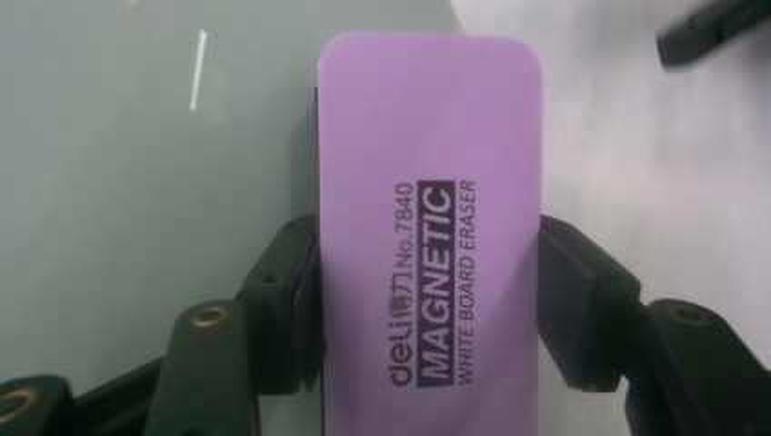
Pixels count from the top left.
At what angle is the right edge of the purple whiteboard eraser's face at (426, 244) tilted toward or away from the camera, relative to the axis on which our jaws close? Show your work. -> Normal (right, down, forward): (0.10, -0.02, -0.99)
Line between the fingertips: (1.00, 0.00, 0.00)
Result: away by 6°
